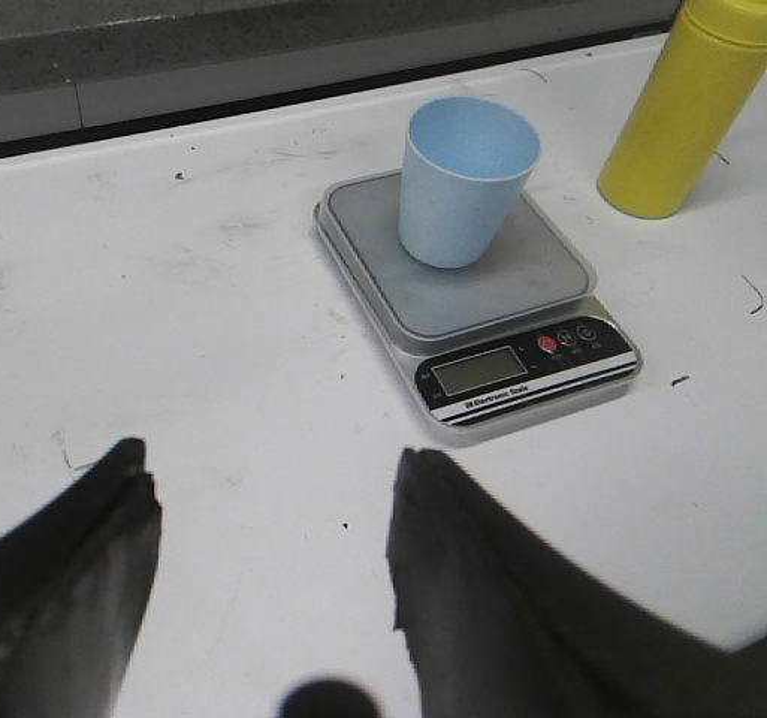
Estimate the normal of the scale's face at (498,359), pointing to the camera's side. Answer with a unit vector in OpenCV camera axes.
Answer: (0.21, -0.49, -0.84)
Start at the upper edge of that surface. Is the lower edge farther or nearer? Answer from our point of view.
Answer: nearer
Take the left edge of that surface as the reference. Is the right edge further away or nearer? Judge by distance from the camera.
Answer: further away
